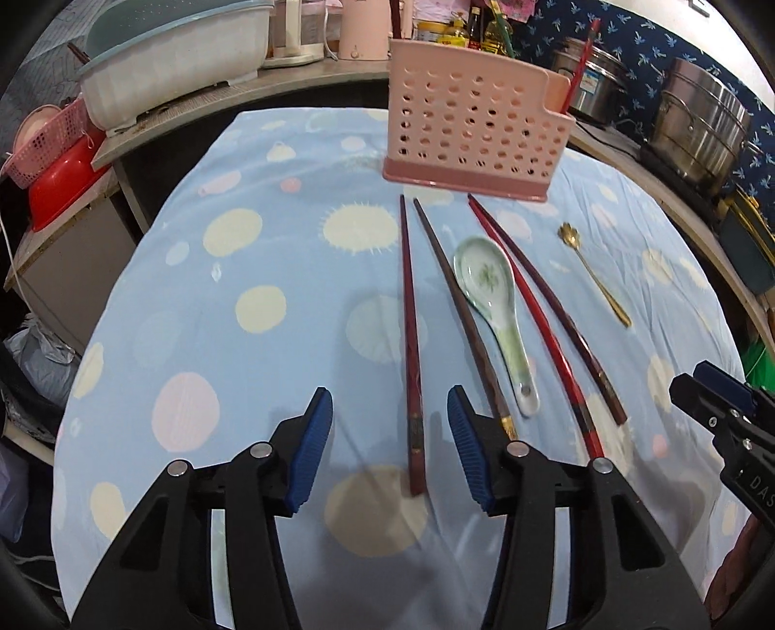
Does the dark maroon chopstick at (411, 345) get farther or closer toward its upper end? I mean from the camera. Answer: farther
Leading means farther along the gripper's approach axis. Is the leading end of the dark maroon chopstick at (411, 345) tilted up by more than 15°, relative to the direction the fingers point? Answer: yes
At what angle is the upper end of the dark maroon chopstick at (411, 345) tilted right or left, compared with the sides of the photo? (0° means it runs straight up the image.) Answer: left by 3°
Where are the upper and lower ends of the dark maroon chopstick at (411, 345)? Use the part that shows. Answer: (401, 195) and (417, 495)
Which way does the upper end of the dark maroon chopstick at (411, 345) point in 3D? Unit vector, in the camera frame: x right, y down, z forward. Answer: (0.00, -0.80, 0.60)
